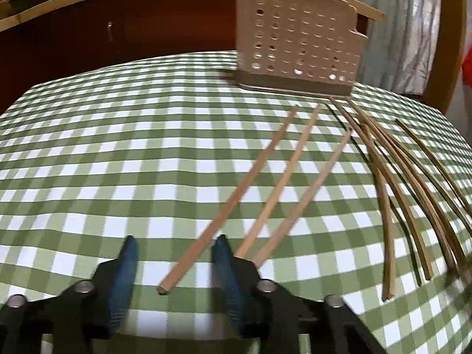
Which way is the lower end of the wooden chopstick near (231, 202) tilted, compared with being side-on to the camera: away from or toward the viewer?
toward
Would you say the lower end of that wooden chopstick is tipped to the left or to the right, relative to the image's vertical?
left
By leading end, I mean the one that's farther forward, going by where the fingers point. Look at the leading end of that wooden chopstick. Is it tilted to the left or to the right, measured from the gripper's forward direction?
right
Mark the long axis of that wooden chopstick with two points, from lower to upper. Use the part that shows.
(159, 293) and (296, 106)
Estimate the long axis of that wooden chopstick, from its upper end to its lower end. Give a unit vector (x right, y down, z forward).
[-0.45, 0.58, -0.68]
